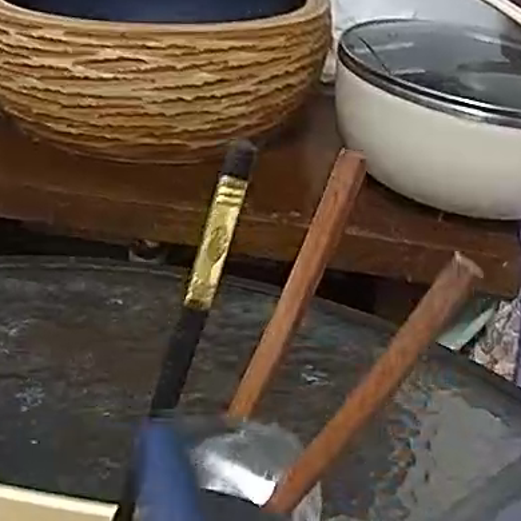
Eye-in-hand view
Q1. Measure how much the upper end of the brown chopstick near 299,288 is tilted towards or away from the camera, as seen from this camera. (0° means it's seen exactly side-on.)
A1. Towards by 4°

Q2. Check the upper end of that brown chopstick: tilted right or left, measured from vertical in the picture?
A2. Right

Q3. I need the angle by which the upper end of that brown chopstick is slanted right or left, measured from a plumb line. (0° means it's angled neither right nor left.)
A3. Right by 17°

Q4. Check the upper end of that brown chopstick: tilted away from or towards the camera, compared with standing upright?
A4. Away

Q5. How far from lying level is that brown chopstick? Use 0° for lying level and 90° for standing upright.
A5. 59°

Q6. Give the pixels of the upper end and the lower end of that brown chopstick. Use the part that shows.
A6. 357,152 and 236,422

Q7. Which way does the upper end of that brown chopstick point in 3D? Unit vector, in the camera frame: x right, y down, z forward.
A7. x=0.41, y=-0.91, z=-0.05

